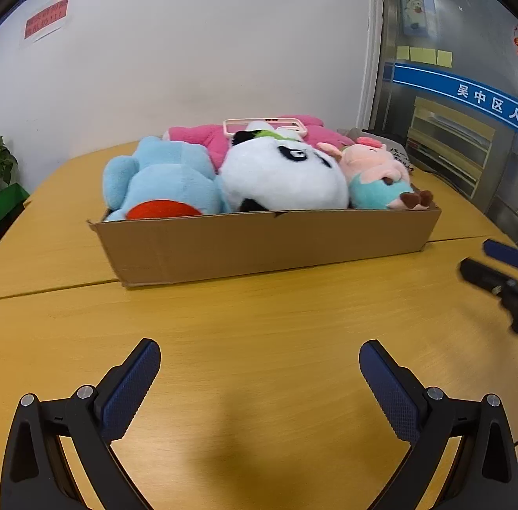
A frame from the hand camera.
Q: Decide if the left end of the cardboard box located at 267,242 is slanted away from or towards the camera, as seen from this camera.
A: Towards the camera
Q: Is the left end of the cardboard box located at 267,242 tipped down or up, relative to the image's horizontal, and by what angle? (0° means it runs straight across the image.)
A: 6° down
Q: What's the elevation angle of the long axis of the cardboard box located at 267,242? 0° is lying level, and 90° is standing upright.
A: 1°
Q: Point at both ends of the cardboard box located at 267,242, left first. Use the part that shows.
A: 93,264 and 442,230
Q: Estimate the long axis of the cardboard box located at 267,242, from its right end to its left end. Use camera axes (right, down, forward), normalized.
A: x=-0.97, y=0.11, z=-0.22
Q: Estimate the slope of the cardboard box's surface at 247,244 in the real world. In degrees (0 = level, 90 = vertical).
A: 85°
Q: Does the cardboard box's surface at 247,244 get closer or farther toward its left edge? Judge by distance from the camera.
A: Closer
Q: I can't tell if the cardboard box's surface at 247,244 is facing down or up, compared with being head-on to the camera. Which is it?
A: Down
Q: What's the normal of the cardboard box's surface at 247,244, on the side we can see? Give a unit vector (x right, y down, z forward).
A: x=0.23, y=0.71, z=-0.67
